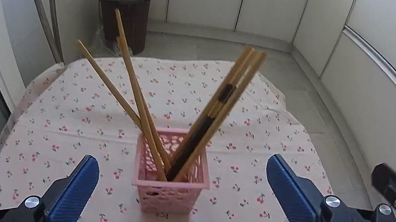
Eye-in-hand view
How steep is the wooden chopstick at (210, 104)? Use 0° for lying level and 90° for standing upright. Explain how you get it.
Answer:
Ends: lower (170, 161); upper (250, 45)
Axis, upper to lower (right, down, forward): x=-0.56, y=0.81, z=0.17
Up: x=0.16, y=-0.69, z=-0.70
Result: 51 degrees
